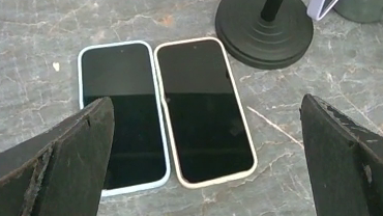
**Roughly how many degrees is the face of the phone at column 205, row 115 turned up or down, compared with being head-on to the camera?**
22° up

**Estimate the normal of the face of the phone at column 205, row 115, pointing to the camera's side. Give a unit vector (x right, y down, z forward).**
[0.07, -0.39, -0.92]

